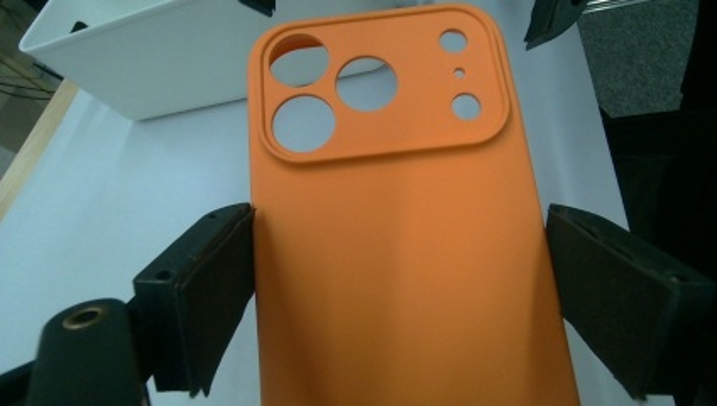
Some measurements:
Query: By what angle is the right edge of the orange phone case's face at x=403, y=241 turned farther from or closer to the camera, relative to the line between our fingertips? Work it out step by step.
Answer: Normal (right, down, forward): x=-0.03, y=-0.20, z=-0.98
Line between the fingertips: x=1.00, y=0.00, z=0.00
Result: closer by 2 degrees
